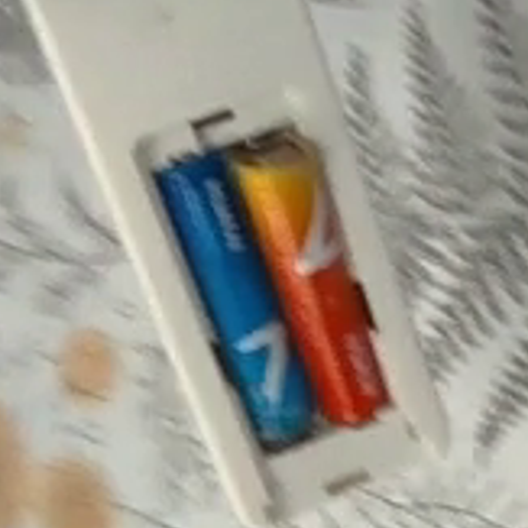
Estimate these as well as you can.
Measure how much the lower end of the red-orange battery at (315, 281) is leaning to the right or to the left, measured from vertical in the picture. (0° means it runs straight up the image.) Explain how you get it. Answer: Ends: lower (361, 424); upper (267, 134)
Result: To the right by 18 degrees.
